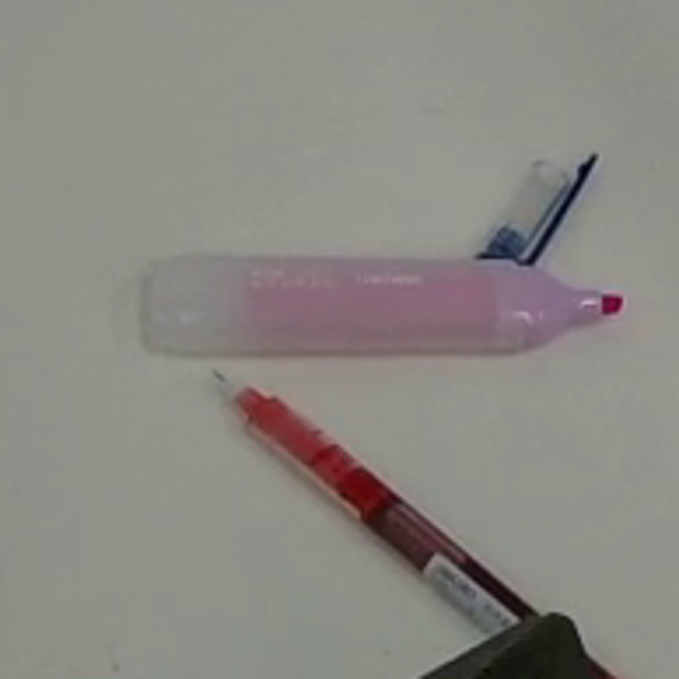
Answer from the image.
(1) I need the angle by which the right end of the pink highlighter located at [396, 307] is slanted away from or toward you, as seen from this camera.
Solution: Away by 4 degrees.
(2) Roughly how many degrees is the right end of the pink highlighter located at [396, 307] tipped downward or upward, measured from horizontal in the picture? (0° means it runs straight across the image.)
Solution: Down by 1 degree.
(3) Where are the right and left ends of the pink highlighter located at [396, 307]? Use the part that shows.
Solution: [621, 309] and [142, 304]
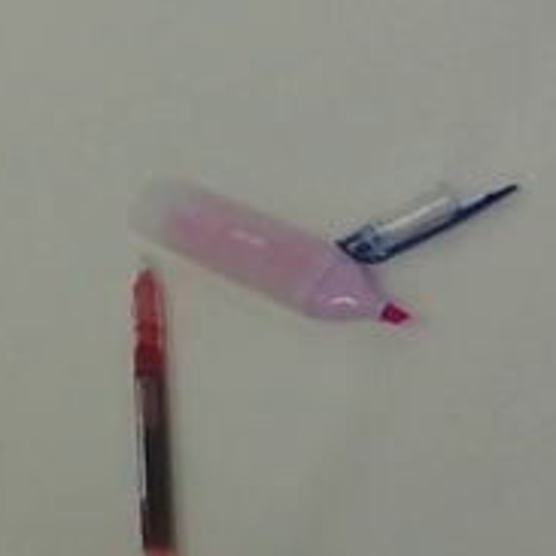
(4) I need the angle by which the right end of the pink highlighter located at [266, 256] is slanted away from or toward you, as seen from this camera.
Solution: Toward by 33 degrees.
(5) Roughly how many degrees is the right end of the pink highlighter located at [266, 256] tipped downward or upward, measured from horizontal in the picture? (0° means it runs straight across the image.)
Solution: Down by 25 degrees.
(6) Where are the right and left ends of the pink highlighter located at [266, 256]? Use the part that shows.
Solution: [406, 320] and [138, 197]
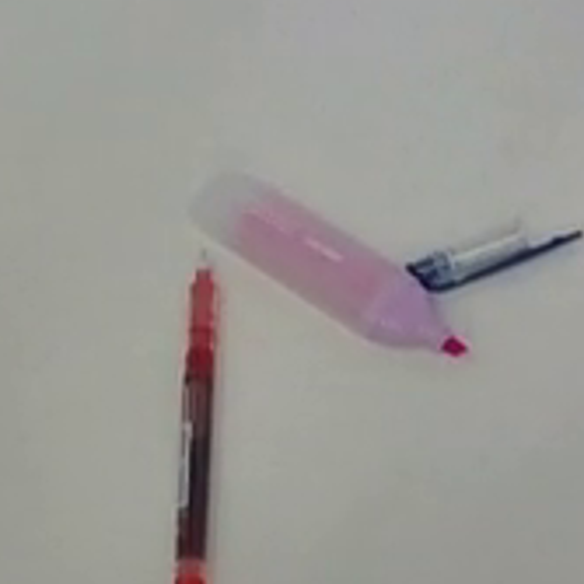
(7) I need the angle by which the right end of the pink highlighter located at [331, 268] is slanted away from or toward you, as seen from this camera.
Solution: Toward by 24 degrees.
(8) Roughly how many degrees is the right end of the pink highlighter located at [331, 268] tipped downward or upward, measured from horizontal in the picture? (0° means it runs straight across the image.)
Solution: Down by 33 degrees.
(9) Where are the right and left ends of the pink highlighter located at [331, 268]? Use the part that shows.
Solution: [461, 354] and [205, 186]
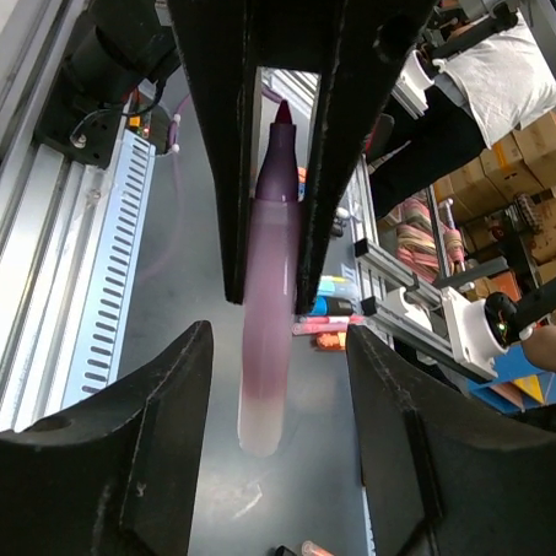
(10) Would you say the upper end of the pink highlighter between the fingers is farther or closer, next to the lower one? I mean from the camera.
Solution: Closer.
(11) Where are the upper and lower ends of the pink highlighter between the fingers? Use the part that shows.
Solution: [285, 101] and [256, 455]
